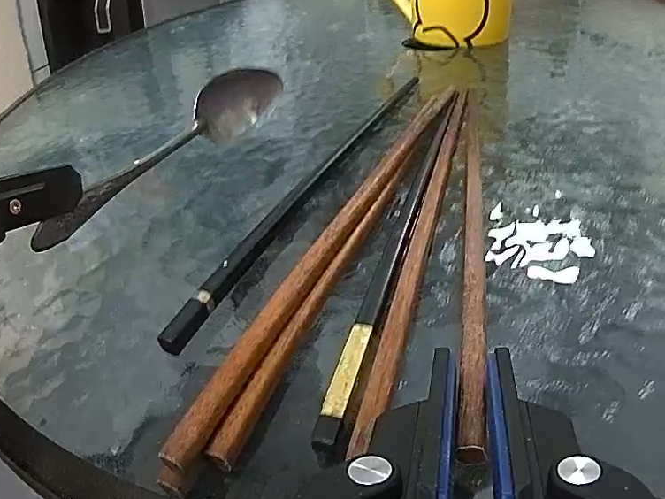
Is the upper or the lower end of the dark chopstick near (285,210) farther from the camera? upper
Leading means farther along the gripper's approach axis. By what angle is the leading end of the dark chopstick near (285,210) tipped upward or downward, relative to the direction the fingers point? 18° up
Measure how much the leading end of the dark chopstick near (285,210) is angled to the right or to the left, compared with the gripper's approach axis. 14° right
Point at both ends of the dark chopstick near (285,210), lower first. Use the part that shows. (163,348) and (416,79)
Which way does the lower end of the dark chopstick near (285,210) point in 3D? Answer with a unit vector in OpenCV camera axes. [-0.43, 0.56, -0.71]
